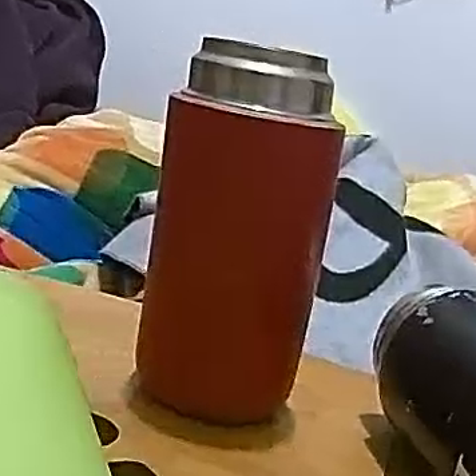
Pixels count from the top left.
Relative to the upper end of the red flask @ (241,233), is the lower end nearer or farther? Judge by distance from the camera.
Farther
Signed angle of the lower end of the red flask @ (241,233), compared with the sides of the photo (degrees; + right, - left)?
-8
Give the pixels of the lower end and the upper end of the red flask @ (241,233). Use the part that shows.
(210,421) and (262,45)
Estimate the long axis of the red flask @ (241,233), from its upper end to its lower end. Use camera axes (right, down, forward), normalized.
x=-0.15, y=0.96, z=0.24
